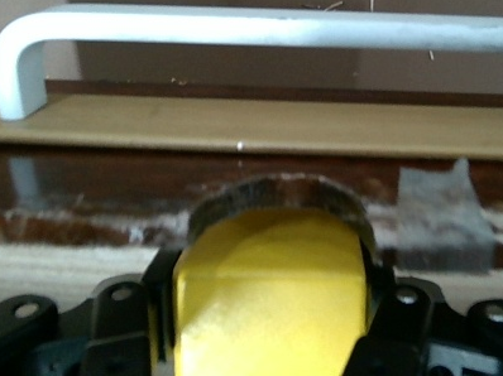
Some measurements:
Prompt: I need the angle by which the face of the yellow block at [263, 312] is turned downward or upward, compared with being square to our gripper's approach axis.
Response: 0 degrees

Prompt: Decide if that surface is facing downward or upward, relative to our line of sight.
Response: Downward

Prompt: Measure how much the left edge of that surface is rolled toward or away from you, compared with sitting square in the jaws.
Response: Toward me by 1 degree

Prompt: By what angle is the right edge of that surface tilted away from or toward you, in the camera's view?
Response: Toward me by 4 degrees

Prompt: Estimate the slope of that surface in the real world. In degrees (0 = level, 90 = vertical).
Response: 17 degrees

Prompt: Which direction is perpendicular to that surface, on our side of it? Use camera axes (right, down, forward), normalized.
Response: [-0.09, 0.34, -0.94]

